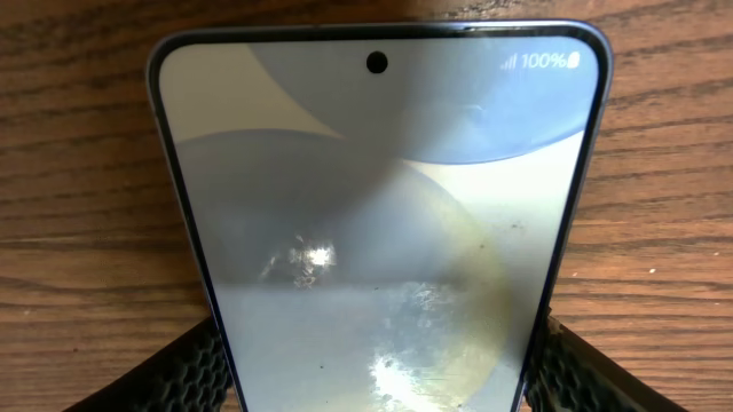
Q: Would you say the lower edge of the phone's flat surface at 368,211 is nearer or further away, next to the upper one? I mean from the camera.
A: further away
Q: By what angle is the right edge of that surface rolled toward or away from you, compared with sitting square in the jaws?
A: 1 degree toward
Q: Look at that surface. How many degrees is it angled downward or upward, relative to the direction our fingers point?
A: 3 degrees down
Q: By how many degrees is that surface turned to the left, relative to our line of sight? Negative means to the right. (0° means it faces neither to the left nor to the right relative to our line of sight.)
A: 1
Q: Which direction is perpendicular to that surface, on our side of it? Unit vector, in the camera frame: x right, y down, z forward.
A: [-0.03, 0.49, -0.87]
